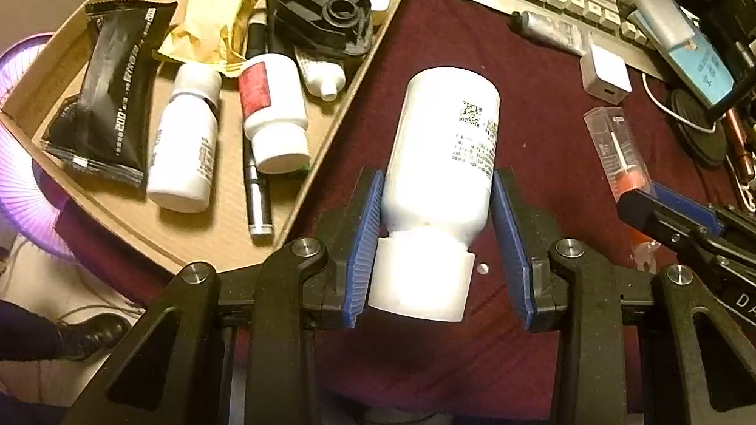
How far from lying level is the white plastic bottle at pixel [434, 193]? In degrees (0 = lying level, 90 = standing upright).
9°
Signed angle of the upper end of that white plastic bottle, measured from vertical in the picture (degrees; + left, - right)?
-10
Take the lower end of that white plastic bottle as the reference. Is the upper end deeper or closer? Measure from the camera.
Deeper
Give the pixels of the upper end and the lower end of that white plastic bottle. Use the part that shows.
[457, 67] and [411, 318]
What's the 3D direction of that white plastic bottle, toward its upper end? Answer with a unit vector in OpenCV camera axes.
x=0.22, y=-0.96, z=0.17
